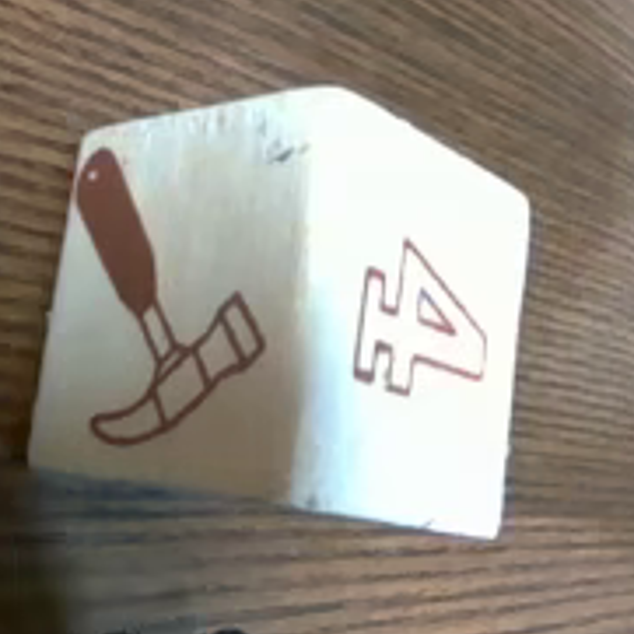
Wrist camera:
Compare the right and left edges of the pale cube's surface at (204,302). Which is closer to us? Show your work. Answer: Normal (right, down, forward): [-0.62, -0.15, -0.77]
Result: right
